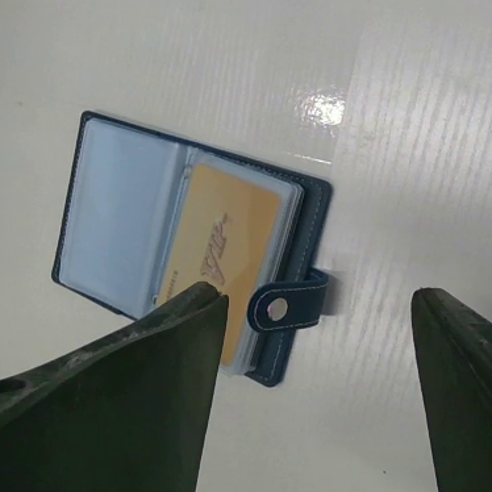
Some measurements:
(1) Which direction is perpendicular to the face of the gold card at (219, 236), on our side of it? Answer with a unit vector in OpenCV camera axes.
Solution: (-0.58, 0.03, -0.82)
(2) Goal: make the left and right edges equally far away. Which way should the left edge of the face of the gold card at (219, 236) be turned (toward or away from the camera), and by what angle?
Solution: turn it 38 degrees toward the camera
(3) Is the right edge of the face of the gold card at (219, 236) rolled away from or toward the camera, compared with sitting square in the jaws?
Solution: toward
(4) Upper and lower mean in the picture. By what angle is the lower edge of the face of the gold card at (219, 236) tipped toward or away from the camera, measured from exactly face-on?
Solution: 1 degree away
